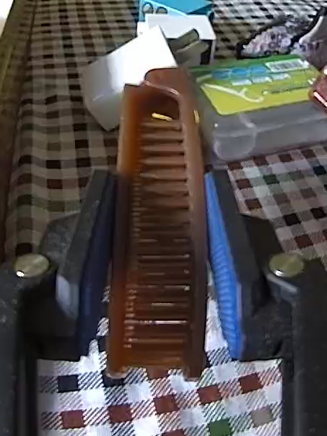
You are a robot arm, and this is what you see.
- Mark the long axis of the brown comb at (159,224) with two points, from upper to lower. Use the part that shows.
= (159,67) and (158,378)
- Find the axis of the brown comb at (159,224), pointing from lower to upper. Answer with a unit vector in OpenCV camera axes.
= [0.00, -0.92, 0.39]
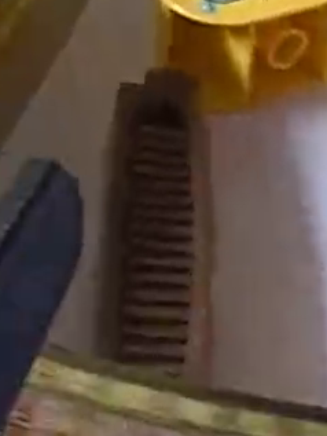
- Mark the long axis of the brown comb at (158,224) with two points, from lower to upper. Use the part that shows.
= (158,379) and (162,69)
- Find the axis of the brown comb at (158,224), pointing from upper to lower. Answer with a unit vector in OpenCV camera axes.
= [-0.02, 0.74, -0.67]
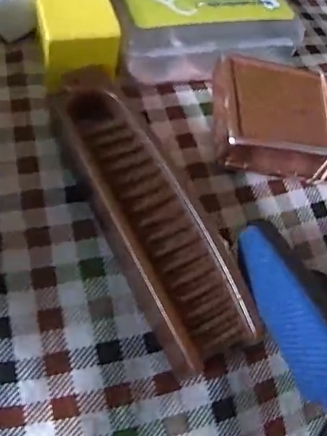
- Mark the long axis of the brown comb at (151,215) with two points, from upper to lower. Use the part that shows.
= (73,71) and (226,359)
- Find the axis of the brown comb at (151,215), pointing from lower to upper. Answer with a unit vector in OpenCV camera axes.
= [-0.47, -0.85, 0.26]
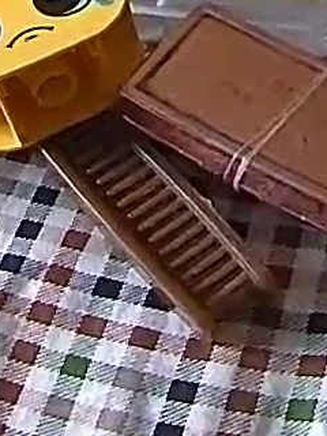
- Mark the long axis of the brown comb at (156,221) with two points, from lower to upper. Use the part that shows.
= (246,314) and (70,123)
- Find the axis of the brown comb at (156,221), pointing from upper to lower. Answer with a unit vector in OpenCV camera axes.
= [0.58, 0.68, -0.45]
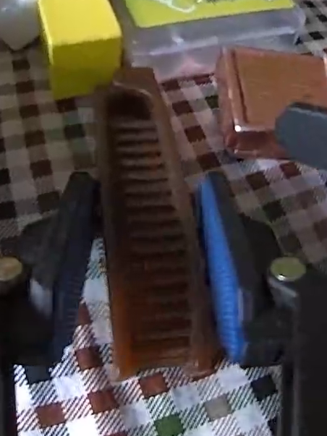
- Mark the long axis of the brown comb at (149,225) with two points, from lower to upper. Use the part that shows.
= (175,379) and (124,68)
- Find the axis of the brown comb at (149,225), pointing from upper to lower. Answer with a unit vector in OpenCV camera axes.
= [0.16, 0.90, -0.40]
